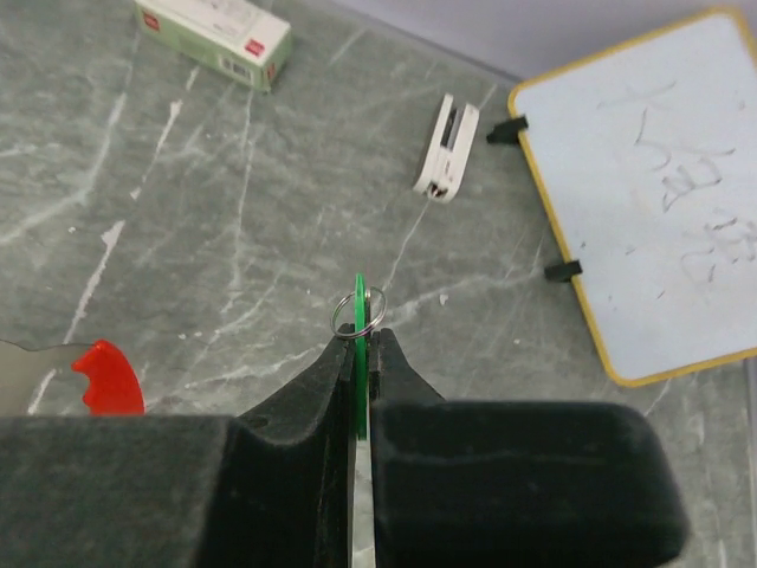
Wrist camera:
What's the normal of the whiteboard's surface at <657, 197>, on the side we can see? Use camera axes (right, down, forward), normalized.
[-0.26, -0.11, -0.96]
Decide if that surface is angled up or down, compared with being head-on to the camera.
up
